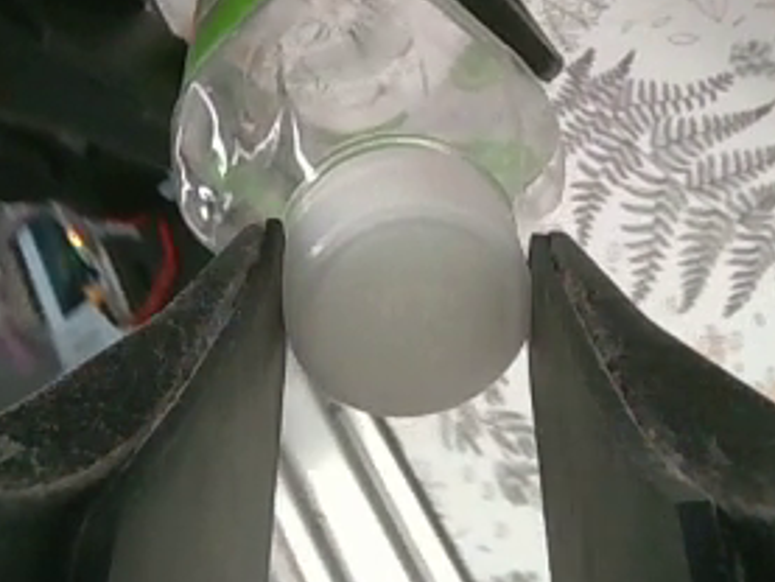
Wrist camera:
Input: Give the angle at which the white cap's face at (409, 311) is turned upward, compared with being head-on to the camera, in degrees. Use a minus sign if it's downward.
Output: -31
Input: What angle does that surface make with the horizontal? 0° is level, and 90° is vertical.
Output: 56°
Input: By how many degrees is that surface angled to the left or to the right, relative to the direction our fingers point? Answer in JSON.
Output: {"direction": "right", "degrees": 10}
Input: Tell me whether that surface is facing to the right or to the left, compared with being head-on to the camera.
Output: Right
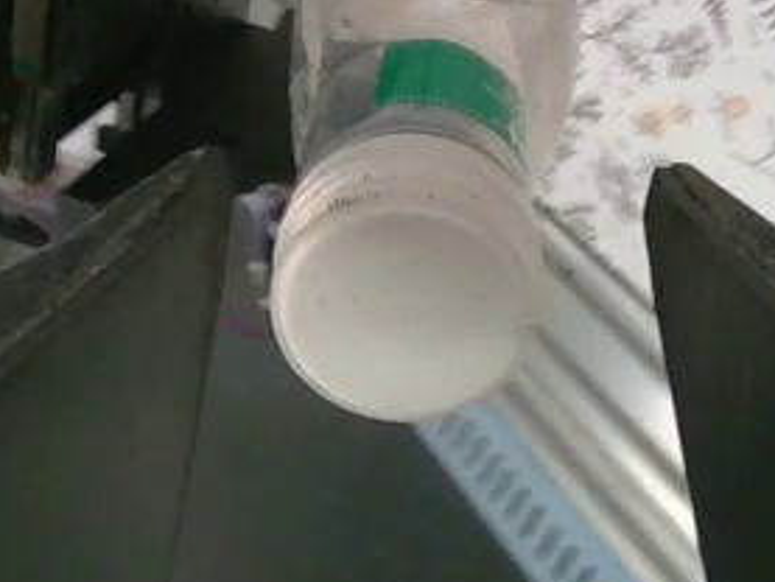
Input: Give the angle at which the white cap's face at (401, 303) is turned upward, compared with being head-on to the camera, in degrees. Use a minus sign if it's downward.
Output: -33
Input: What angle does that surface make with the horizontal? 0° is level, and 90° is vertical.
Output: 53°
